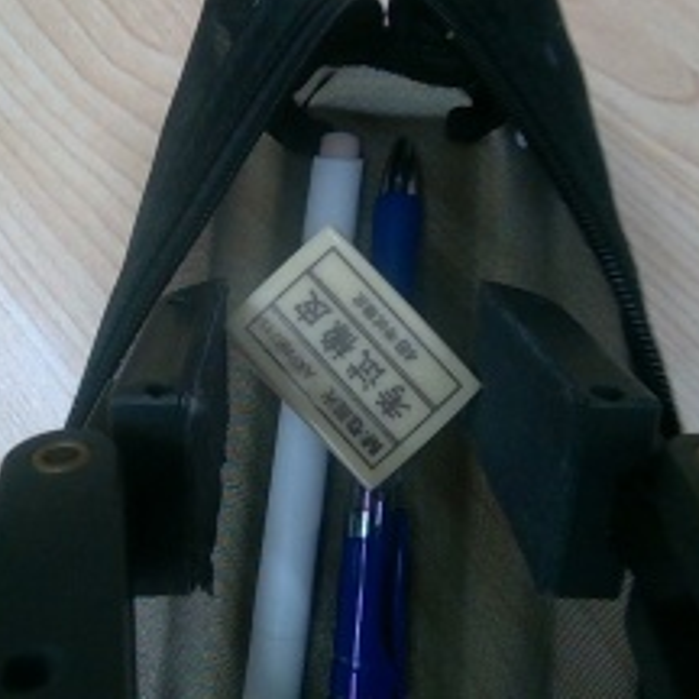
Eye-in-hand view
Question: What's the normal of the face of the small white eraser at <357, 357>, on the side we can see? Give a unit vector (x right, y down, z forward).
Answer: [-0.02, 0.17, -0.98]

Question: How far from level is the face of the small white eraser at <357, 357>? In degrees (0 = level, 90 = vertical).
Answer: 18°.

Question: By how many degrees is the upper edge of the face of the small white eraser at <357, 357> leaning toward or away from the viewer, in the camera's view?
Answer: 11° toward.

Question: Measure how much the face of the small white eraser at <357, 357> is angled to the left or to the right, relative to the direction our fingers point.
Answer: 7° left.

